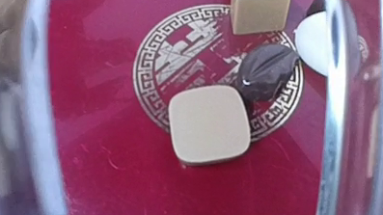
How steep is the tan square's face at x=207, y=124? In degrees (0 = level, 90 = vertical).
2°
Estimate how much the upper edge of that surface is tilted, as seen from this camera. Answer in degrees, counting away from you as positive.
22
